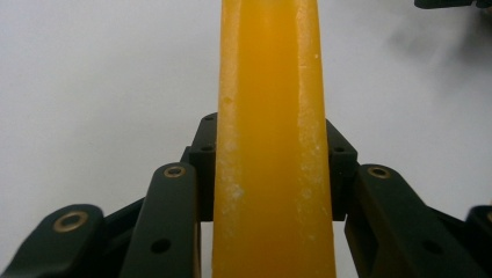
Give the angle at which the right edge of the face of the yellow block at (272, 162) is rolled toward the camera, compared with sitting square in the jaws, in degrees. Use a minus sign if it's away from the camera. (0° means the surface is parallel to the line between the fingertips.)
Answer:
2
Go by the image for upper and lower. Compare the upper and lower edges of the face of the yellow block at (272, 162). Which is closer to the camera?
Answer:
the lower edge
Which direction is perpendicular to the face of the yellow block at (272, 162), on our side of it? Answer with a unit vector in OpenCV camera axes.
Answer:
(-0.03, -0.25, -0.97)
